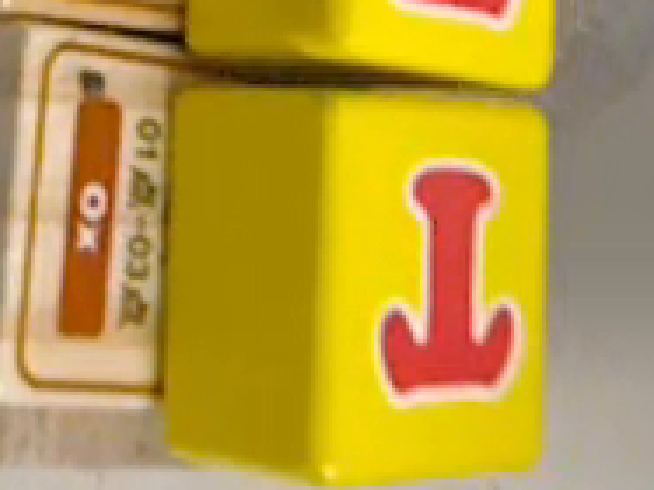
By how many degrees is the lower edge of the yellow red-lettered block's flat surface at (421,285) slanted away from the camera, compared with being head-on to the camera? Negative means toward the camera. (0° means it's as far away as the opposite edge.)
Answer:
5
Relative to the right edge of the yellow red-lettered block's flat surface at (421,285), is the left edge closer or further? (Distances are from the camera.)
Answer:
Closer.
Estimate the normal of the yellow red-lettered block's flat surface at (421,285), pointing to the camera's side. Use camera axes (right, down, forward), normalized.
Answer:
[0.73, 0.05, -0.69]
